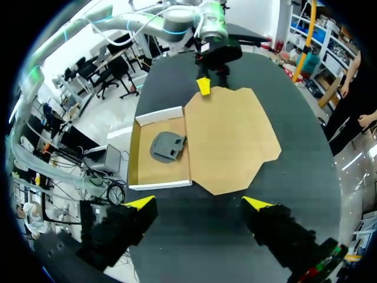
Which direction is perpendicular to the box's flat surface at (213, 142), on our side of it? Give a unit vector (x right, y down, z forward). x=-0.42, y=-0.39, z=-0.82
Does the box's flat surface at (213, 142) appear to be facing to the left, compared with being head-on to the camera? Yes.
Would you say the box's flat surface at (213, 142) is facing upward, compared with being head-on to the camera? Yes.
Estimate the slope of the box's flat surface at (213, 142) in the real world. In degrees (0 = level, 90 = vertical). 16°.
